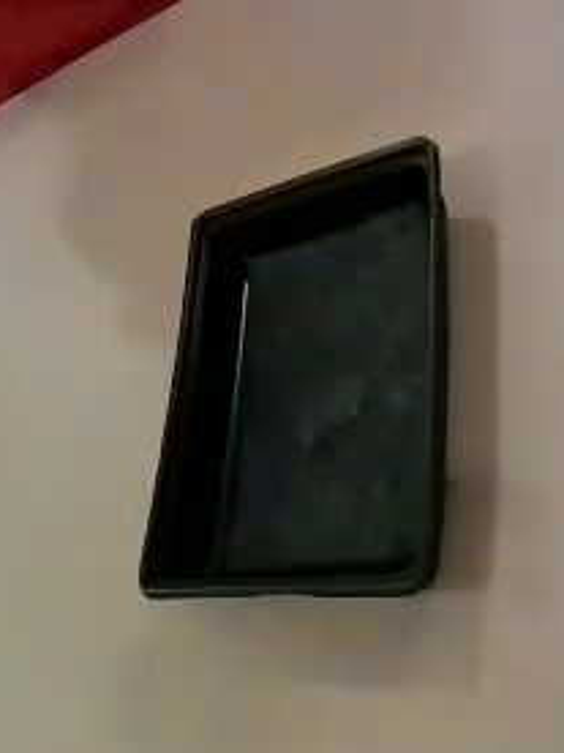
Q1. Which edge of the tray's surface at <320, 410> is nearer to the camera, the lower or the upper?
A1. The lower edge.

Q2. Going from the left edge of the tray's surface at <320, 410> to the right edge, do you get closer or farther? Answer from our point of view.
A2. Closer.

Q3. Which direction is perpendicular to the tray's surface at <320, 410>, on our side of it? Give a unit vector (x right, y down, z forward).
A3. [-0.58, -0.44, -0.68]

